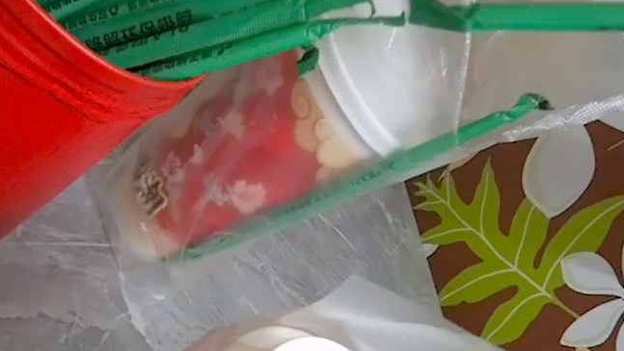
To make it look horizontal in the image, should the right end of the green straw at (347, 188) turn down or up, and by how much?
Turn it 23° down.
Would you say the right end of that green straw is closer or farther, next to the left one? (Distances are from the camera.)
Closer.
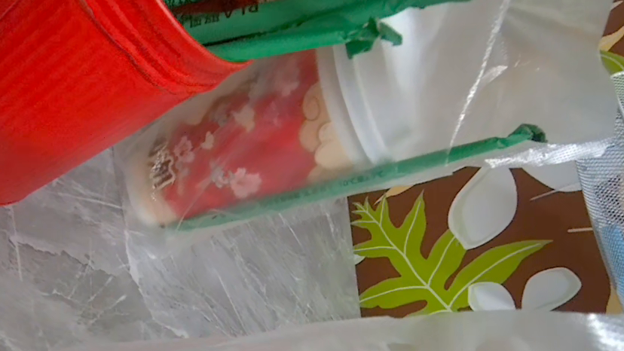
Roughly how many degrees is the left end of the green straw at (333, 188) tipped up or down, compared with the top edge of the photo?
15° down.
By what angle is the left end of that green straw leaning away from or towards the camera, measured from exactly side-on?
21° away.
